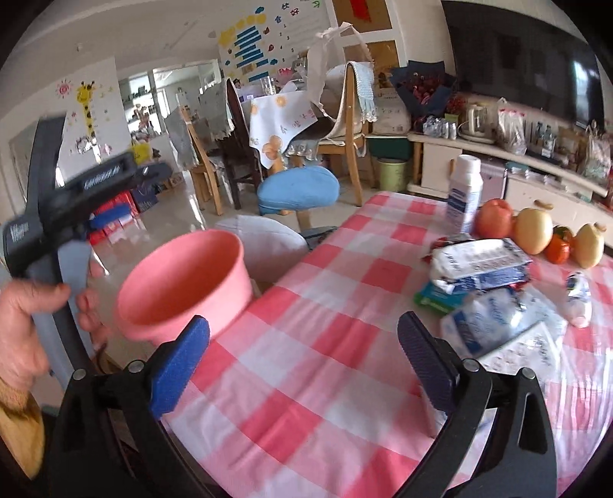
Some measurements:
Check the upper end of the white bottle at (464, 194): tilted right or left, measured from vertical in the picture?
Right.

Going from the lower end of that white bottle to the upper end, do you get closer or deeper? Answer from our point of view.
Closer.

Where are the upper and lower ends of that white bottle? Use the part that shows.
(470, 155) and (456, 234)

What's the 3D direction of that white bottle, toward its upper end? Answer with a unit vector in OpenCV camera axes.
x=-0.07, y=-0.84, z=-0.54

